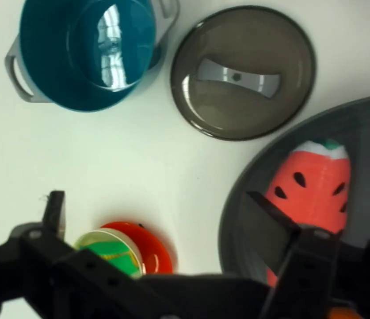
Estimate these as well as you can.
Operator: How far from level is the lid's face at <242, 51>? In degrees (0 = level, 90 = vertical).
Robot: 1 deg
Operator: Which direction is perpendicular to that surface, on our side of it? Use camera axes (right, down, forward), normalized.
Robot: [-0.15, 0.23, -0.96]
